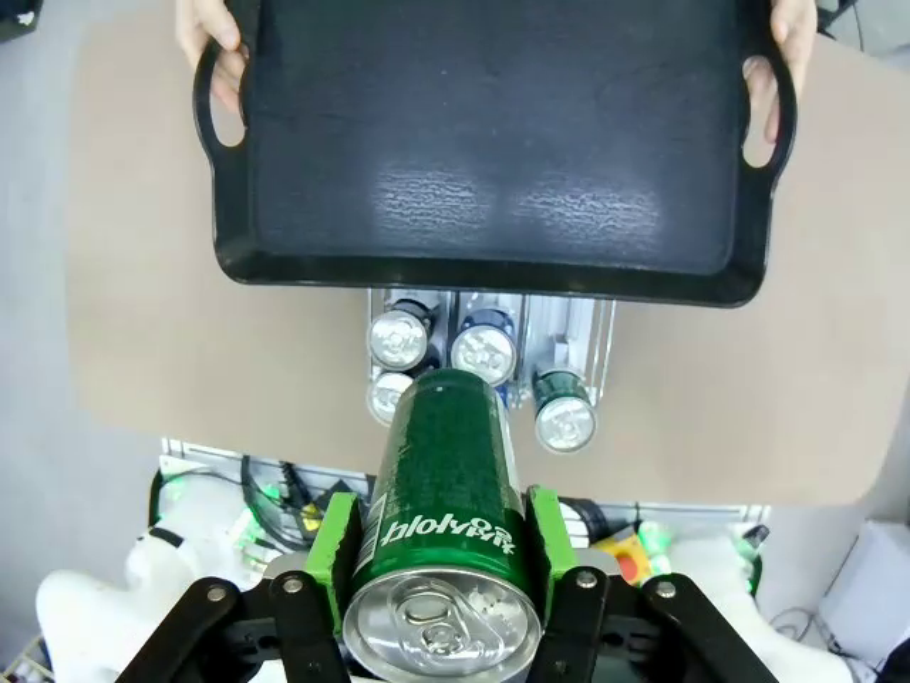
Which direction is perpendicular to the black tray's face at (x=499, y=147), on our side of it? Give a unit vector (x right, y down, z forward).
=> [-0.10, 0.29, -0.95]
